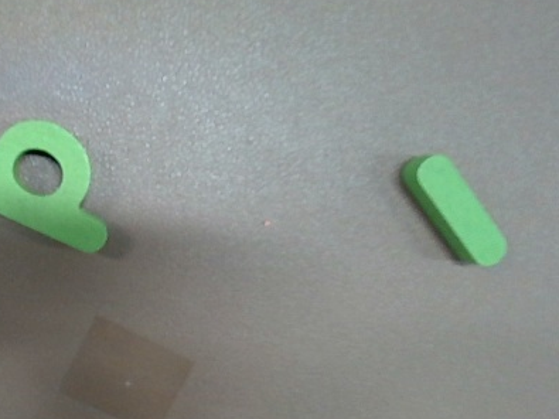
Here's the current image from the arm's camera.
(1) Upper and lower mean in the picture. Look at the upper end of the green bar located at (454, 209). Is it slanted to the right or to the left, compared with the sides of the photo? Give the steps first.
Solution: Ends: upper (415, 156); lower (495, 264)
Result: to the left
